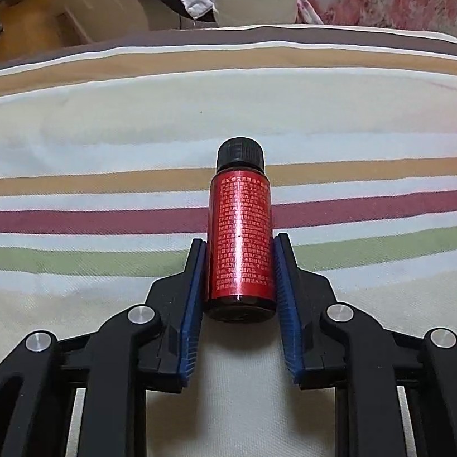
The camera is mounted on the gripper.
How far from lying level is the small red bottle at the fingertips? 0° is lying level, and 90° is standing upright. 3°
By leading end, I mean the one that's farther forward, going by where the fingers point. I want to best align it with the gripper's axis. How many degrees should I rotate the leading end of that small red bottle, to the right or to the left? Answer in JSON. {"turn": "left", "degrees": 2}
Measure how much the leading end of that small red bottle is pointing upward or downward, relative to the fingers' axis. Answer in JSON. {"direction": "up", "degrees": 32}
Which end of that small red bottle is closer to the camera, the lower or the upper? The lower end
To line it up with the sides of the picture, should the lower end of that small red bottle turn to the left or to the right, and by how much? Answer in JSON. {"turn": "right", "degrees": 1}
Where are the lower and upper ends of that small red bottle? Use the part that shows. (239, 322) and (243, 137)
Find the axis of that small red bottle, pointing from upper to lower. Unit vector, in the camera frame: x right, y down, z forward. x=-0.04, y=0.85, z=-0.52
